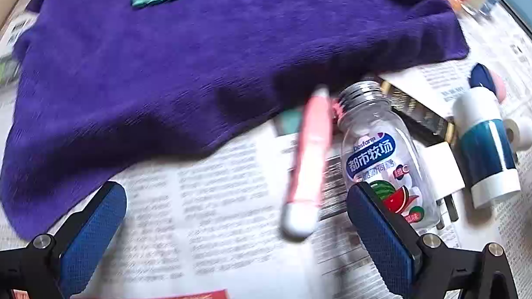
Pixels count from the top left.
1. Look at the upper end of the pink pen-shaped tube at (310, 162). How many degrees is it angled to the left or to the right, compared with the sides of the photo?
10° to the right
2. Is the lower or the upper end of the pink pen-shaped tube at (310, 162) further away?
the upper end
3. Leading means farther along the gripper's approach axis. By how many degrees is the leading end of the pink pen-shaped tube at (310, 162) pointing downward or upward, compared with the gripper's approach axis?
42° upward
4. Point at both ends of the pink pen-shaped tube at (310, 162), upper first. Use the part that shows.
(321, 86) and (294, 238)
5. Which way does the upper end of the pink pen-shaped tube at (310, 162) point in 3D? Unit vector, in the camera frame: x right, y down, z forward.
(0.23, -0.88, 0.43)
